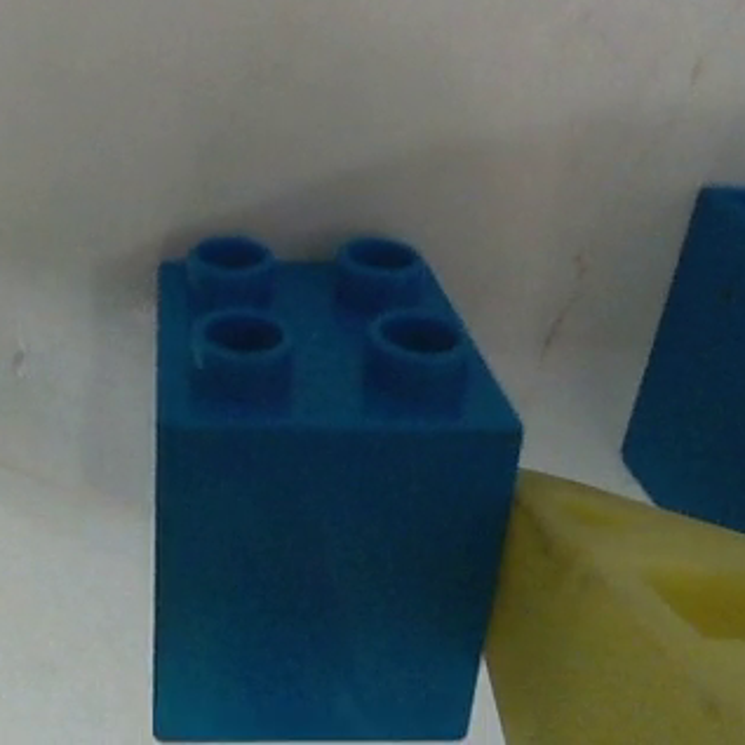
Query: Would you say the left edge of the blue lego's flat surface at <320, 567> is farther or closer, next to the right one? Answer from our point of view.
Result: Closer
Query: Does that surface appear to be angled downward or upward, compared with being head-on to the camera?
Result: Down
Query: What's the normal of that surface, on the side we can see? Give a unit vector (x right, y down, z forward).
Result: (0.20, 0.56, -0.81)
